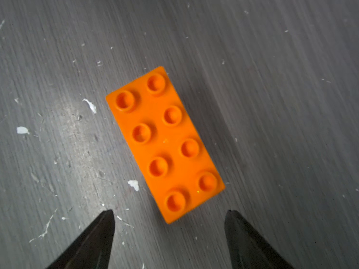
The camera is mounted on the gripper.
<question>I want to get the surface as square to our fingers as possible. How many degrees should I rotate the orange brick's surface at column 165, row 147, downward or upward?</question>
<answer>turn it 32 degrees down</answer>
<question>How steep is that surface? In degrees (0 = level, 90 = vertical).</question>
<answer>1 degree</answer>
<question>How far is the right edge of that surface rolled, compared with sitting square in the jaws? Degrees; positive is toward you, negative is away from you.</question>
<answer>-1</answer>
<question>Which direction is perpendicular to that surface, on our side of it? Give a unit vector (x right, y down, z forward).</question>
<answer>x=0.04, y=-0.04, z=-1.00</answer>
